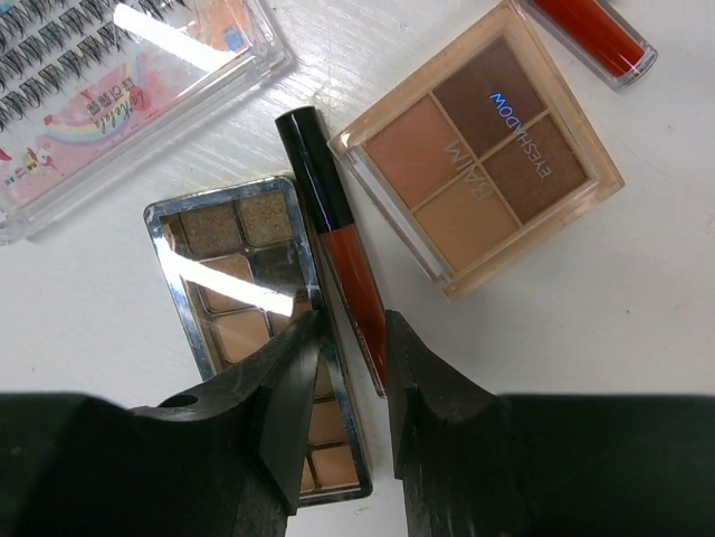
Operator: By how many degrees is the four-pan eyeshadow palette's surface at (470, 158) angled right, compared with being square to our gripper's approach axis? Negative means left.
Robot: -1
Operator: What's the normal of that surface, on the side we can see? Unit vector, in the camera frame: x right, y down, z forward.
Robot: (-0.05, 0.28, -0.96)
